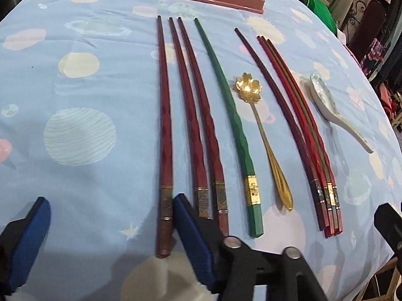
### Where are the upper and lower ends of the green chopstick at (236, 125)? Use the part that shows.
(195, 18) and (257, 237)

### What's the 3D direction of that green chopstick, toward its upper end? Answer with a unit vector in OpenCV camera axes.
x=-0.14, y=-0.87, z=0.47

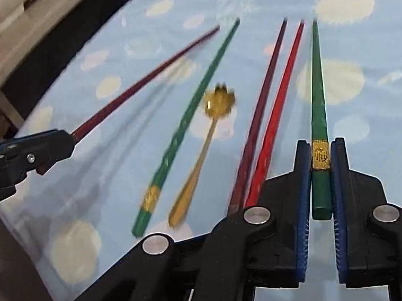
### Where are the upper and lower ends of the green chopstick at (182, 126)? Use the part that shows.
(239, 19) and (135, 237)

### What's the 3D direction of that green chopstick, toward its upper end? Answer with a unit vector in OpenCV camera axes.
x=0.35, y=-0.82, z=0.46

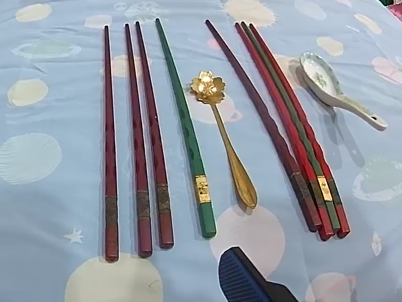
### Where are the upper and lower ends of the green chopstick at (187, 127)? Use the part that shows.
(156, 18) and (209, 237)

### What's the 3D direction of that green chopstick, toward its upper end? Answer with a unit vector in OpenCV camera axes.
x=-0.19, y=-0.77, z=0.61

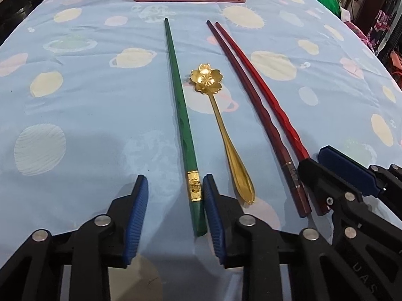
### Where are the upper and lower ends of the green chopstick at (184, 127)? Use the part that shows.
(165, 18) and (201, 236)

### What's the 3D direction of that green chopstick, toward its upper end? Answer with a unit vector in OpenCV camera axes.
x=-0.17, y=-0.87, z=0.46

